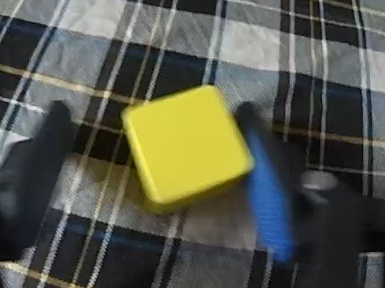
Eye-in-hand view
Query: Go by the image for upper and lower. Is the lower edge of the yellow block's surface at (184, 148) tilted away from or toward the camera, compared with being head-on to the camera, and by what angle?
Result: Toward by 16 degrees.
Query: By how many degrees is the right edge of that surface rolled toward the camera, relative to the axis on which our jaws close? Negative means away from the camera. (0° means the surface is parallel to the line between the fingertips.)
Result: 1
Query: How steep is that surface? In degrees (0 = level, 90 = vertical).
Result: 2 degrees.
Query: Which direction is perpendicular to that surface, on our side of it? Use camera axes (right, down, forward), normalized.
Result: x=0.09, y=-0.29, z=-0.95
